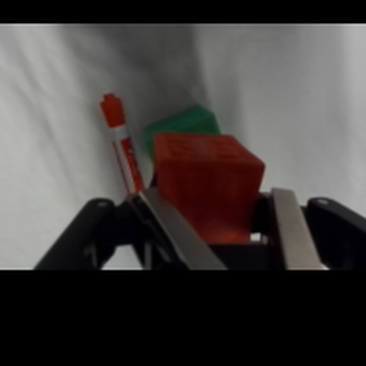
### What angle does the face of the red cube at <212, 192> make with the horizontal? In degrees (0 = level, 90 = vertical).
4 degrees.

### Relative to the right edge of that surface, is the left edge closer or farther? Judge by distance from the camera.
Closer.

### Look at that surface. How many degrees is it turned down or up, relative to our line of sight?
27 degrees down.

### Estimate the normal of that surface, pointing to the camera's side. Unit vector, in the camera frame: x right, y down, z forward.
x=0.19, y=0.40, z=-0.90

